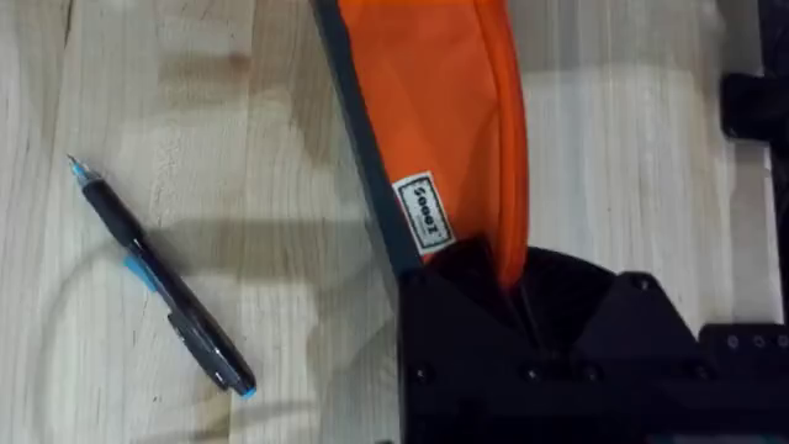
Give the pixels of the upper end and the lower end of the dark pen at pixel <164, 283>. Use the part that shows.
<70, 155> and <248, 398>
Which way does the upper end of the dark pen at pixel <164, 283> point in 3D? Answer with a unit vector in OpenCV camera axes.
x=-0.59, y=-0.81, z=0.00
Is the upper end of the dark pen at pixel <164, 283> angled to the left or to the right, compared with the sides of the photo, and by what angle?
to the left by 36°
